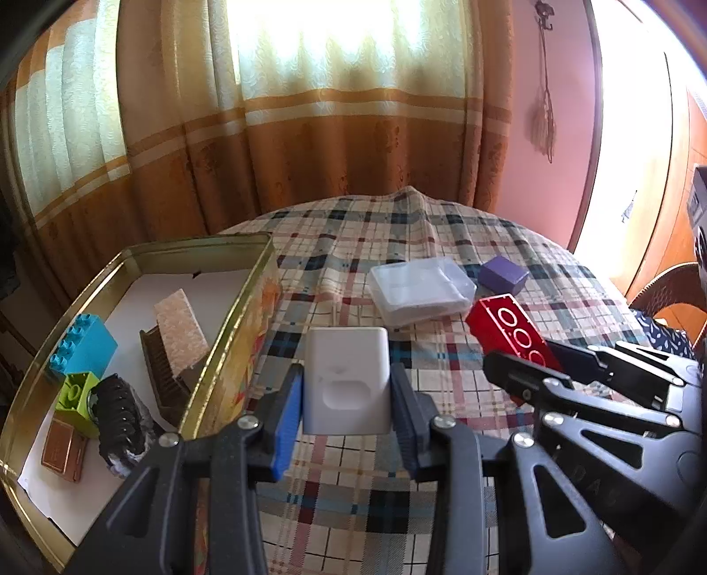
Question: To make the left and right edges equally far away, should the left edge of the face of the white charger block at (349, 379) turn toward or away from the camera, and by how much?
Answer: 0 degrees

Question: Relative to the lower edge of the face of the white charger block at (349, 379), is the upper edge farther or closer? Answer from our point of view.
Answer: farther

